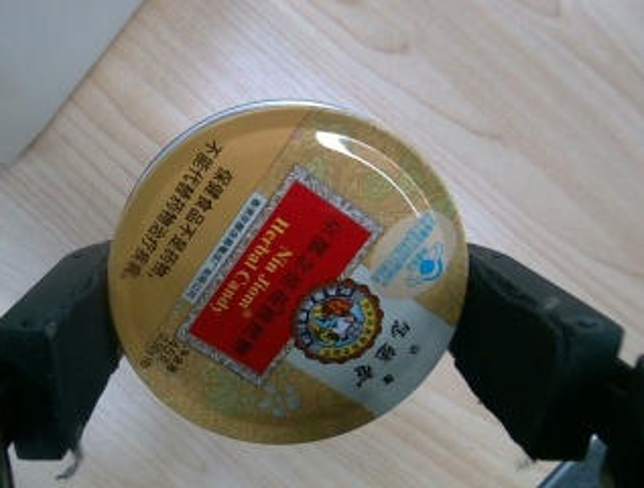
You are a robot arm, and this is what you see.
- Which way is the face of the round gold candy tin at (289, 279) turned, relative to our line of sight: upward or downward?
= down
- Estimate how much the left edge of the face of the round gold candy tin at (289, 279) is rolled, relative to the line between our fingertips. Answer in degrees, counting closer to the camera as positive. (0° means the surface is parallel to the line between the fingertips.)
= 0
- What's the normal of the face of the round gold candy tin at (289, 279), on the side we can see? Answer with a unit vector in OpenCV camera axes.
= [0.17, 0.21, -0.96]
